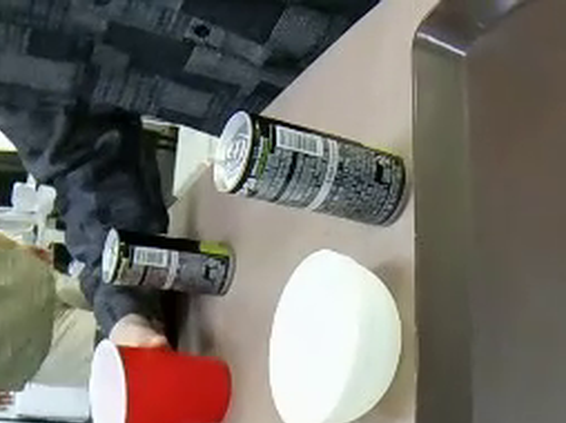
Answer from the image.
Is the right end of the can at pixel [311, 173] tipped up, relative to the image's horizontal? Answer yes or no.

no

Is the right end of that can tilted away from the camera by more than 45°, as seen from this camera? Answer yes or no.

no

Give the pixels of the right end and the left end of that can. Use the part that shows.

[405, 196] and [215, 154]

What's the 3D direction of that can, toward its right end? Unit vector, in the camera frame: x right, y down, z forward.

[0.92, 0.19, 0.35]

